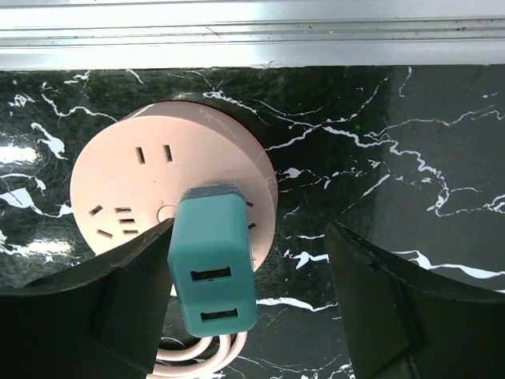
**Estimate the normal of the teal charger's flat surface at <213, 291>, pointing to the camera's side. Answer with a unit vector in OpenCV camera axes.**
[0.06, 0.36, -0.93]

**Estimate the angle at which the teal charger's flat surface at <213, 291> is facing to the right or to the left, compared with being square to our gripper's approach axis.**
Right by 5 deg.

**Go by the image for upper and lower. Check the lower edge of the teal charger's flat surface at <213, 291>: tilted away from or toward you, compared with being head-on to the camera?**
Away.

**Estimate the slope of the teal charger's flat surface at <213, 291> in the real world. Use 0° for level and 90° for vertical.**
10 deg.

